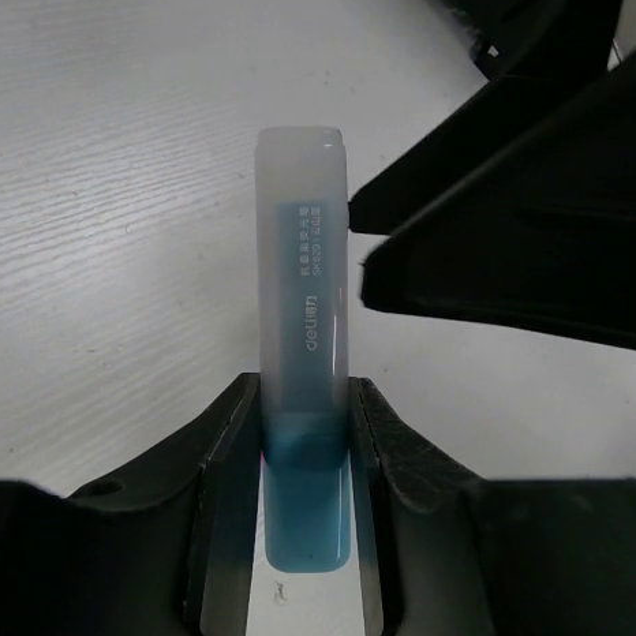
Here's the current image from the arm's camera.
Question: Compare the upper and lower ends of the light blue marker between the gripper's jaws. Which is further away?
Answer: Lower.

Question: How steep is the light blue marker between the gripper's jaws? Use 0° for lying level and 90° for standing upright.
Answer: 12 degrees.

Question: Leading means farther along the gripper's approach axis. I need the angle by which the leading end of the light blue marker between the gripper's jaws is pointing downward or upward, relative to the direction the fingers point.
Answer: Up by 44 degrees.

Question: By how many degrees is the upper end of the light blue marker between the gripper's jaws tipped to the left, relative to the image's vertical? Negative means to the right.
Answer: 1

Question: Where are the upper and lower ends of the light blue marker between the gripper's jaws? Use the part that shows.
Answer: (299, 127) and (308, 571)

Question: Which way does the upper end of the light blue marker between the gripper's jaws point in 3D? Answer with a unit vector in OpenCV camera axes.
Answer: x=-0.02, y=-1.00, z=-0.08

